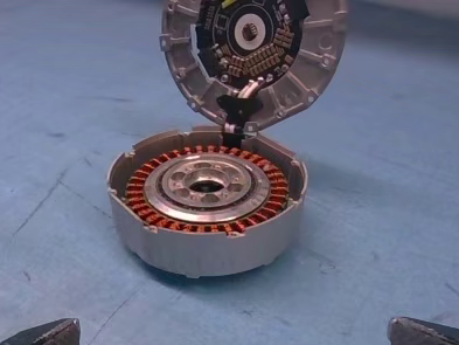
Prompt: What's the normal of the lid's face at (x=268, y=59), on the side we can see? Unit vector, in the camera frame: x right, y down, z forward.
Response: [-0.31, 0.22, -0.92]

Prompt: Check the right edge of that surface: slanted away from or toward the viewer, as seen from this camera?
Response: Toward.

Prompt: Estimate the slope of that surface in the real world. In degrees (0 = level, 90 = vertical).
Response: 72 deg.

